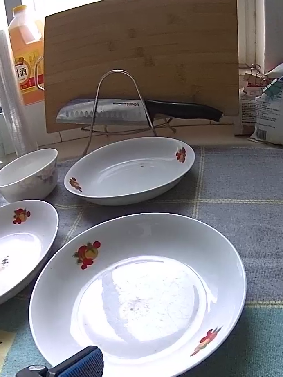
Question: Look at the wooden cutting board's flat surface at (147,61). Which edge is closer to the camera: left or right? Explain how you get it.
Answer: Normal (right, down, forward): (-0.22, 0.21, -0.95)
Result: the right edge

